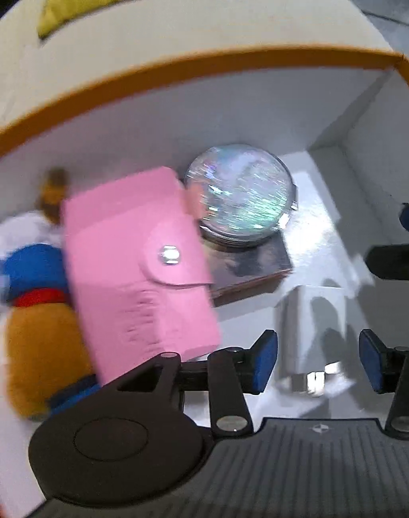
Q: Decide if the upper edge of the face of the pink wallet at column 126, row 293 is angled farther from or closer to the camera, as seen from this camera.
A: Farther from the camera.
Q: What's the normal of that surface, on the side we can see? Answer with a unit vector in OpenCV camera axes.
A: (0.02, -0.30, -0.95)
